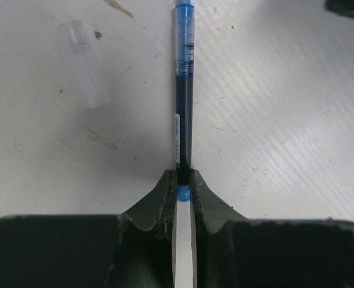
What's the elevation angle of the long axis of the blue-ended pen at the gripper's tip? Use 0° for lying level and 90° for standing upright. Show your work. Ends: lower 183,201; upper 184,0
Axis, upper to lower (right, down, forward): (0.00, 0.93, 0.36)
Up: (0.10, 0.39, -0.92)
Result: 2°
